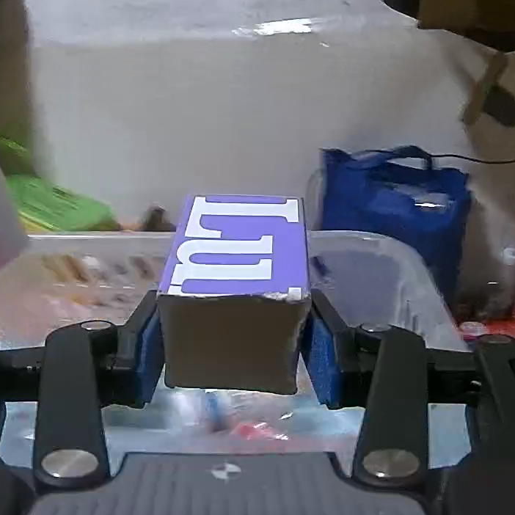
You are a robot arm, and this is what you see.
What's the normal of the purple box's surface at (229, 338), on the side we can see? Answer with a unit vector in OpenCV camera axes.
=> x=0.01, y=0.52, z=-0.85
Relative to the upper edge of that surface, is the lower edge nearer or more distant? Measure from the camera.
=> more distant
